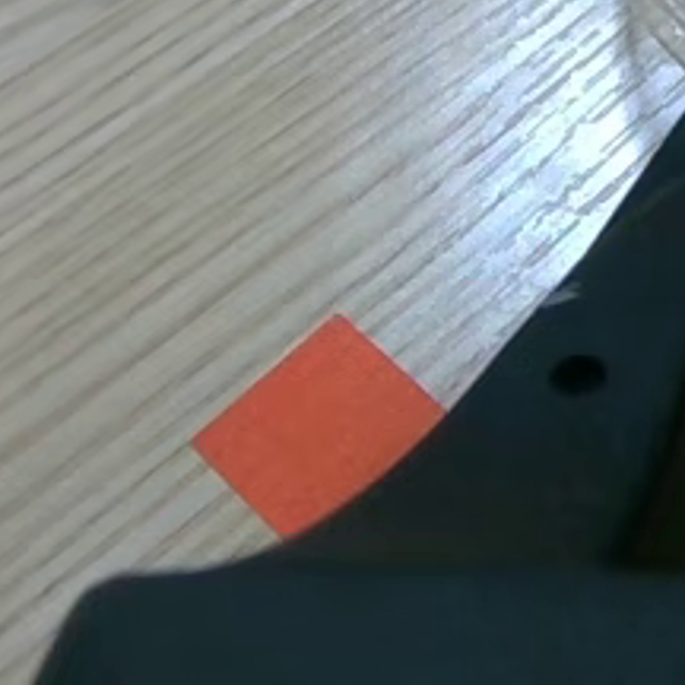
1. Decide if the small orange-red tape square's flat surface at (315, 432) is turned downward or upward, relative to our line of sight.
up
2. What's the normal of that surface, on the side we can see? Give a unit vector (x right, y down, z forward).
(-0.29, -0.35, -0.89)
